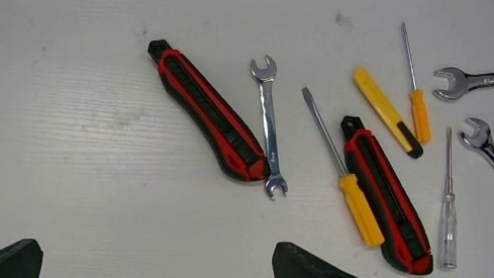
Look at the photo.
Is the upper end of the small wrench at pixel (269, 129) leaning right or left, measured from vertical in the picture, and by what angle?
6° left
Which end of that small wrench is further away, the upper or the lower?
the upper end
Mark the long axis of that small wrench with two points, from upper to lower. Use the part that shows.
(261, 55) and (277, 200)
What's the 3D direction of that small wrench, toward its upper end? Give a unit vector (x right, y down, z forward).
x=-0.11, y=-0.97, z=0.23
